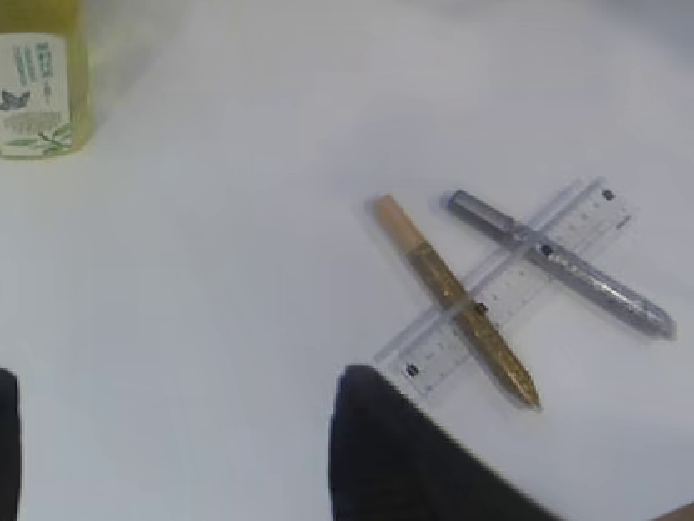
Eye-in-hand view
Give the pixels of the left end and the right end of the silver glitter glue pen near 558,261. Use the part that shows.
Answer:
451,196 and 677,335
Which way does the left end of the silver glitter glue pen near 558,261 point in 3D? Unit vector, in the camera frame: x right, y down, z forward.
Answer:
[-0.83, -0.55, -0.04]
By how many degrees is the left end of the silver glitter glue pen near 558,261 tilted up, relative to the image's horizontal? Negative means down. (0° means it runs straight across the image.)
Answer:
32
